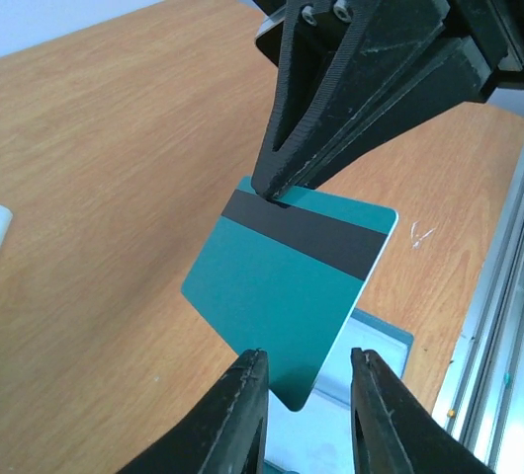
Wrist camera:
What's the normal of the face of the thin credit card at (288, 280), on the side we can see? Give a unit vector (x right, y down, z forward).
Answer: (-0.73, -0.36, -0.58)
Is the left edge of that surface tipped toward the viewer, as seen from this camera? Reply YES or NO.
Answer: NO
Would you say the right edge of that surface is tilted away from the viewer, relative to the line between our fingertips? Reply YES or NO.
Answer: NO
